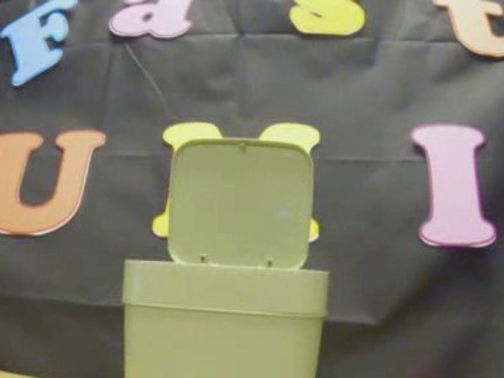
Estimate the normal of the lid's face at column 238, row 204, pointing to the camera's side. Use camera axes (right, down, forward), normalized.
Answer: (0.04, -0.18, -0.98)
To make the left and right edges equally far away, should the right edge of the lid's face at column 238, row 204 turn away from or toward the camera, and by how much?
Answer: 0°
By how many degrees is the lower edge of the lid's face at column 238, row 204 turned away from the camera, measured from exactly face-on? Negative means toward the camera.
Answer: -8
